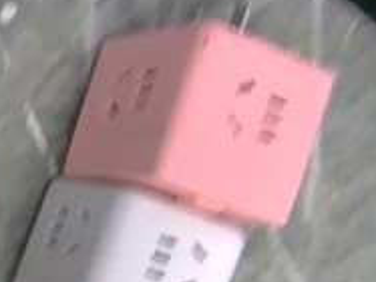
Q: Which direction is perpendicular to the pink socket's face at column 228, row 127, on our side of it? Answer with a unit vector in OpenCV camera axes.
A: [0.60, 0.03, -0.80]
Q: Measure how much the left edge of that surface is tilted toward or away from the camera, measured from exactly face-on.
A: toward the camera by 39 degrees
